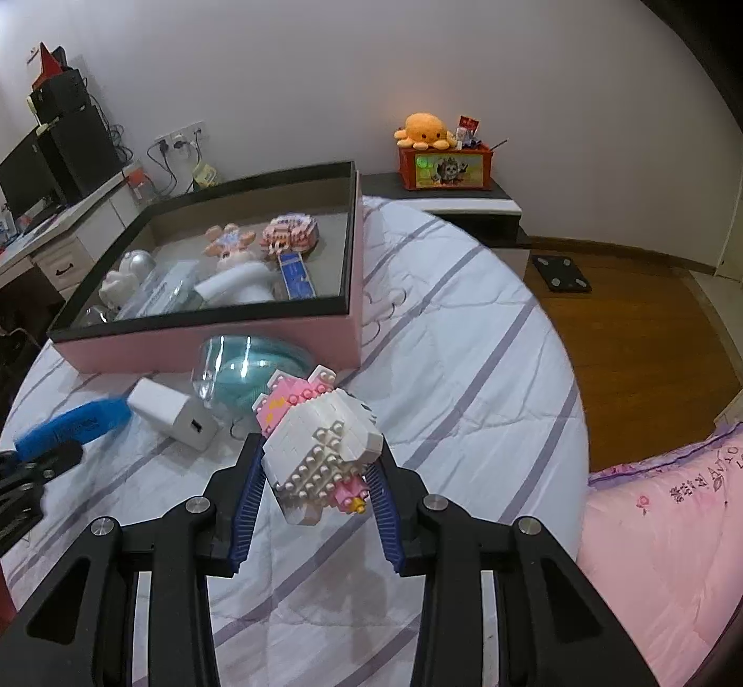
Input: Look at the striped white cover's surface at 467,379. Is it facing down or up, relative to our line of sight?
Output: up
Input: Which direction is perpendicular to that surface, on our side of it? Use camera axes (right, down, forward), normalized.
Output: (-0.06, -0.65, -0.76)
